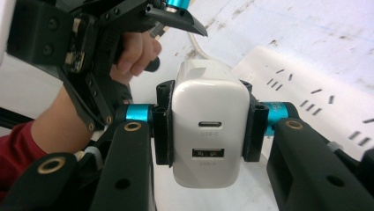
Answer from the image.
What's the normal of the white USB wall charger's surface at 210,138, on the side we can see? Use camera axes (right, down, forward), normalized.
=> [-0.03, 0.33, -0.94]
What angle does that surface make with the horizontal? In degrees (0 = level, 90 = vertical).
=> 63°
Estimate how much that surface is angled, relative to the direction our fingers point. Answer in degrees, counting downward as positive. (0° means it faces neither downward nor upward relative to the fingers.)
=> 2
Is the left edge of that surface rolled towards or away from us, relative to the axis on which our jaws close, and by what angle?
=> 2° away
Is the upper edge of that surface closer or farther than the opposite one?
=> closer
